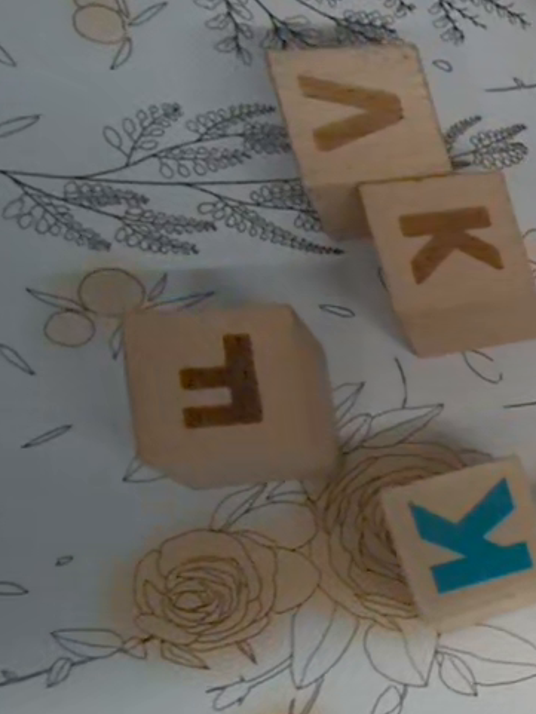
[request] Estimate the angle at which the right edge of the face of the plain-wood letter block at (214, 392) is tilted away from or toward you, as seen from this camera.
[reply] 15 deg toward me.
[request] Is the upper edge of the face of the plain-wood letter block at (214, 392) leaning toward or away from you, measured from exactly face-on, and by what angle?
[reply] 14 deg away from me.
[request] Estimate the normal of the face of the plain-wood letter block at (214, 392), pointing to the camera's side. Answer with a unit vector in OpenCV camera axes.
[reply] x=-0.22, y=-0.27, z=-0.94
